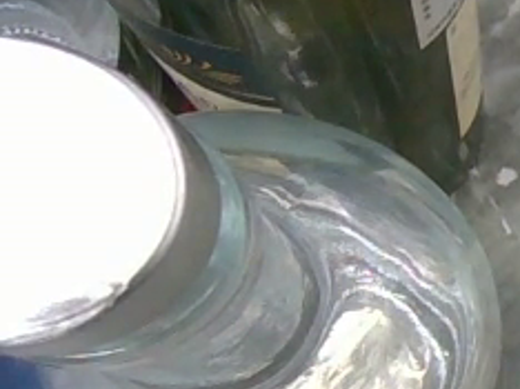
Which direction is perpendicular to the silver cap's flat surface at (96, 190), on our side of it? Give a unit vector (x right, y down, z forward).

(-0.18, -0.21, -0.96)

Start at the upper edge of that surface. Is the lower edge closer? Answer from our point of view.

Yes

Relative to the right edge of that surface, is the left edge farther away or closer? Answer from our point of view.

Farther away

